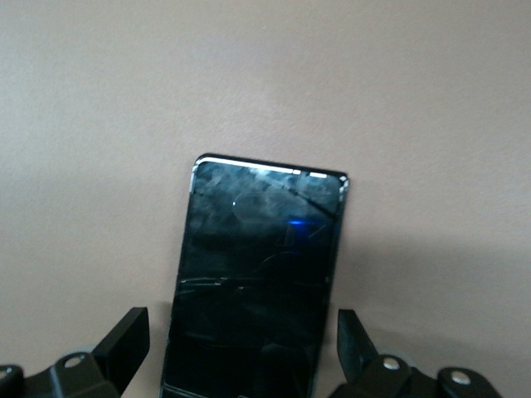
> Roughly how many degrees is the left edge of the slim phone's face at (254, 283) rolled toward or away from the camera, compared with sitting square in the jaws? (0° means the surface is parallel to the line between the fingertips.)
Away by 5°.
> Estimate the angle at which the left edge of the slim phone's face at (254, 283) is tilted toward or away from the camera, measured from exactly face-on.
Away by 7°.
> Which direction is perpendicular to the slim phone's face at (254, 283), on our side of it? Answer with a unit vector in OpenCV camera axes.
x=-0.09, y=-0.01, z=-1.00
